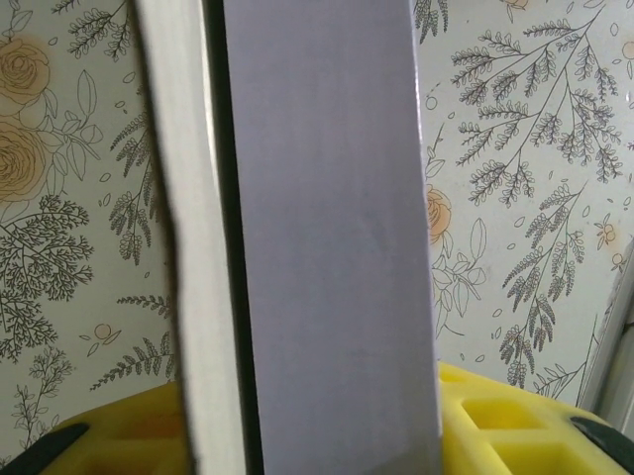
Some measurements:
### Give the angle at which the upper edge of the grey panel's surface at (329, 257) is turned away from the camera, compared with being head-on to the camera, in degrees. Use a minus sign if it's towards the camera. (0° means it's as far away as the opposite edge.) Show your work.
Normal (right, down, forward): (0.01, 0.04, -1.00)
Result: -5

